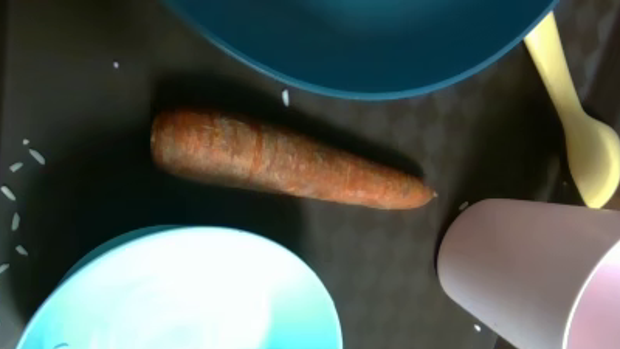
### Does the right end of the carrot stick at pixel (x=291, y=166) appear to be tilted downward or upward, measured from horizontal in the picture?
Down

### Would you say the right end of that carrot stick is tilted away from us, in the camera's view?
Yes

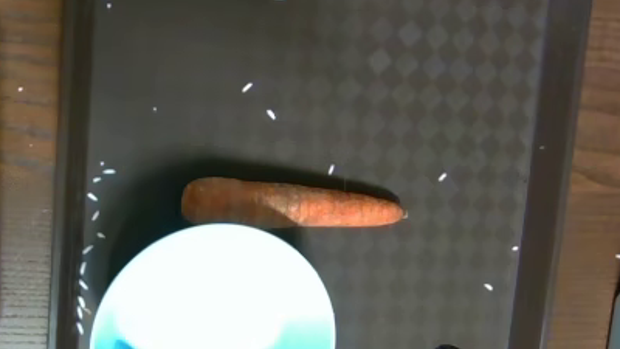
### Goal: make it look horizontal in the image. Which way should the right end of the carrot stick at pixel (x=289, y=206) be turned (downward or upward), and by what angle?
Turn it up by 4°

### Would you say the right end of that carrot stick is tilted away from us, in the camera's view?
Yes

